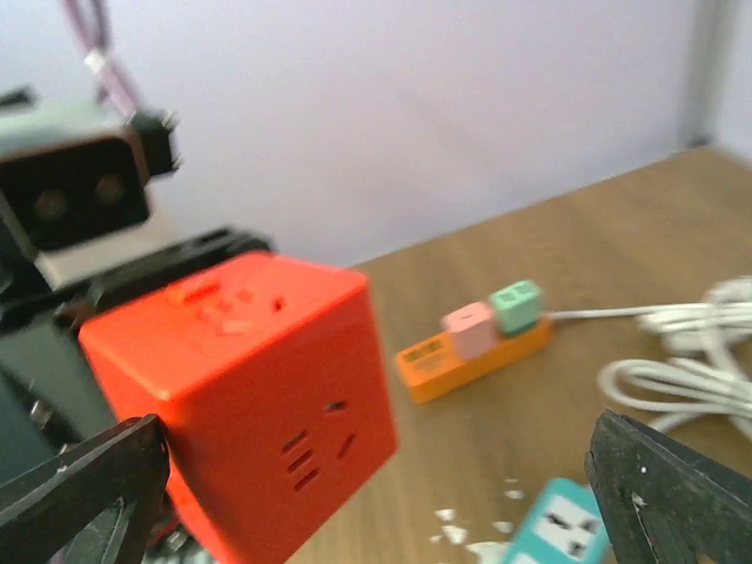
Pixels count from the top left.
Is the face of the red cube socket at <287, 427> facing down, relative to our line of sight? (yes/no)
yes
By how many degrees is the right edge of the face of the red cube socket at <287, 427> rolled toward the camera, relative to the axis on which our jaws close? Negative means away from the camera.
-46
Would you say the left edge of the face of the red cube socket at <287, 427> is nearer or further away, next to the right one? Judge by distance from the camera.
nearer
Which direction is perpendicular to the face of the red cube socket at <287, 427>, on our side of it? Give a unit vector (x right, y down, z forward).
x=0.72, y=0.18, z=-0.68
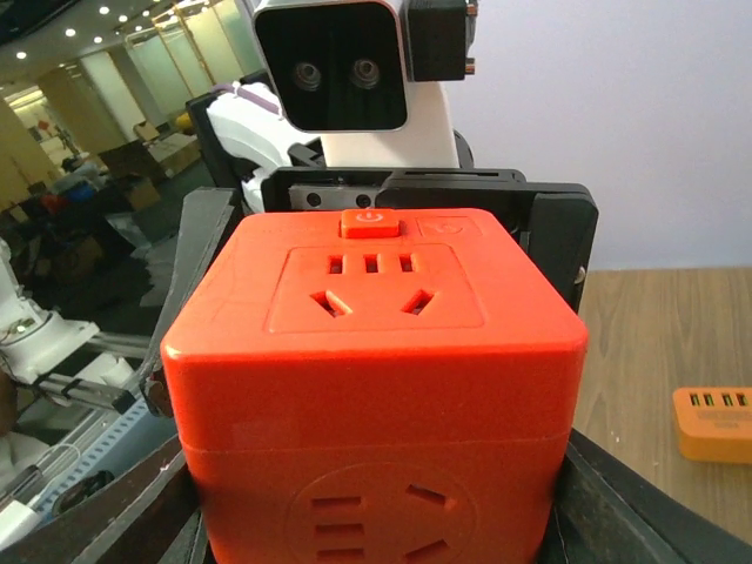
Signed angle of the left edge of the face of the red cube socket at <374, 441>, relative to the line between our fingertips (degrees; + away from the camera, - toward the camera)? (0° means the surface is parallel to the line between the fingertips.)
-2
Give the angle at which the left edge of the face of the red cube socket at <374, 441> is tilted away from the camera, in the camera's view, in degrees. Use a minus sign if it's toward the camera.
-2
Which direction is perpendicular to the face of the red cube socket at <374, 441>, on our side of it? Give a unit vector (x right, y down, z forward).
x=0.03, y=0.40, z=-0.92
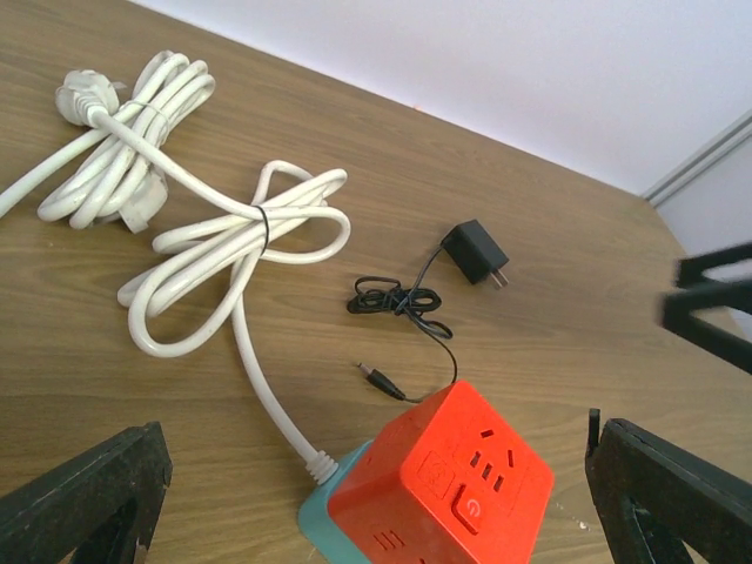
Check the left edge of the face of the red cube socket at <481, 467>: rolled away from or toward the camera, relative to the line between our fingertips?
toward
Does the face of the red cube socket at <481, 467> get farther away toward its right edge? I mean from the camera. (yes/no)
yes
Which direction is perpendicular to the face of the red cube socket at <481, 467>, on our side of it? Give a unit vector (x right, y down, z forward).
x=0.47, y=-0.56, z=-0.68
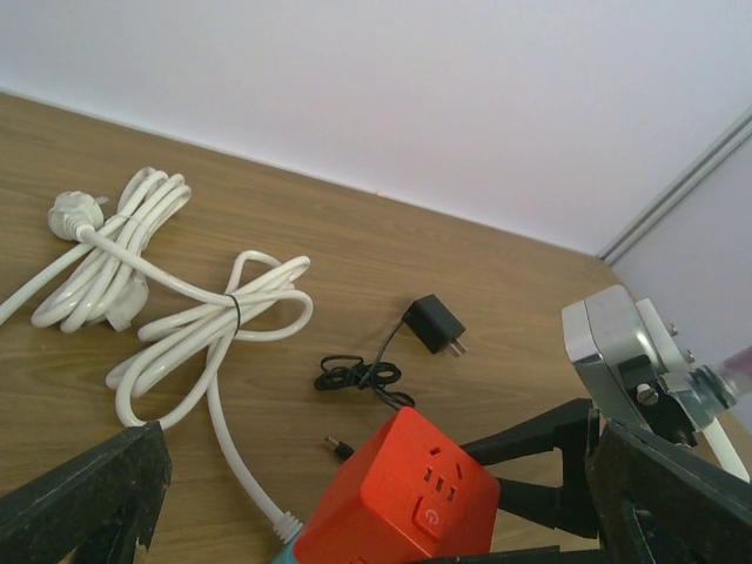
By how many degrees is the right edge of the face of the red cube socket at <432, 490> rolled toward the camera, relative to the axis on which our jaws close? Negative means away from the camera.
-33
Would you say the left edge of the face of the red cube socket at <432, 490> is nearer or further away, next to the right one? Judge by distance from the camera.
nearer
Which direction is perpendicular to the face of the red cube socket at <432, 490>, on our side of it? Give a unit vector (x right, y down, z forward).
x=0.53, y=-0.68, z=-0.51
